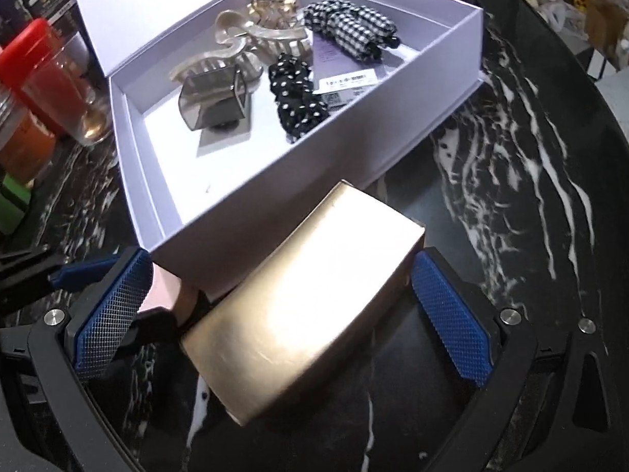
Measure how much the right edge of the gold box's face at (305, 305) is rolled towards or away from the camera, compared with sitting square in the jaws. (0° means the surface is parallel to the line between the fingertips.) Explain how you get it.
Normal (right, down, forward): x=-0.19, y=-0.38, z=-0.91
Line between the fingertips: x=0.99, y=-0.01, z=0.10
Result: towards the camera by 16 degrees
